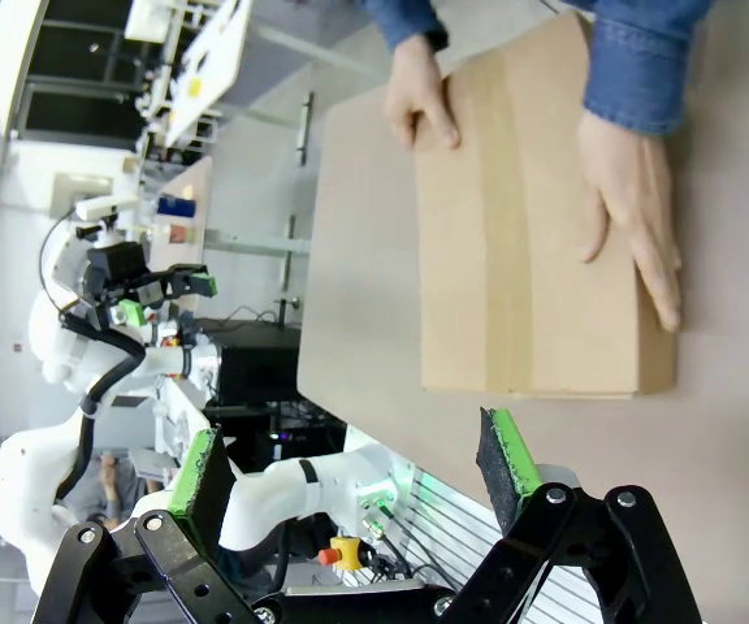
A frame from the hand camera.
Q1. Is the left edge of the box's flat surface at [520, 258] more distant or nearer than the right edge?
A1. More distant.

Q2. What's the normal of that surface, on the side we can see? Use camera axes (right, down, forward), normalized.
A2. [-0.81, -0.05, -0.59]

